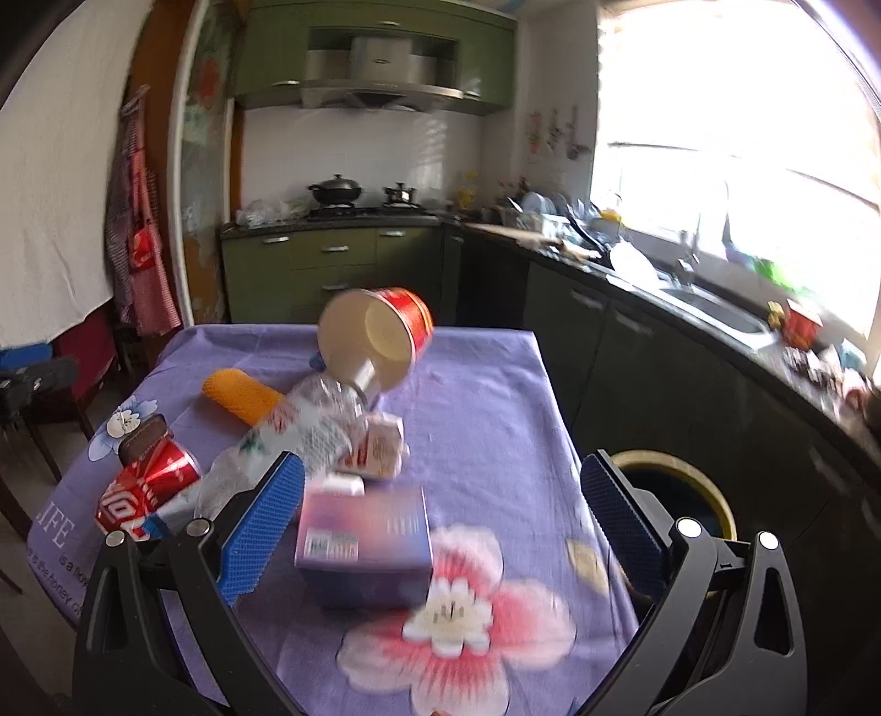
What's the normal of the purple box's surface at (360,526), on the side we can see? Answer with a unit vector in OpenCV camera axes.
[0.09, -0.86, -0.51]
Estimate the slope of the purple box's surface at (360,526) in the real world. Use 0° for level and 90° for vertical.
3 degrees
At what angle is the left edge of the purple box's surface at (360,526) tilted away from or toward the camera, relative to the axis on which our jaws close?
Toward by 5 degrees
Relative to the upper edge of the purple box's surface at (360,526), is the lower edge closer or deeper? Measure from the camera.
Closer
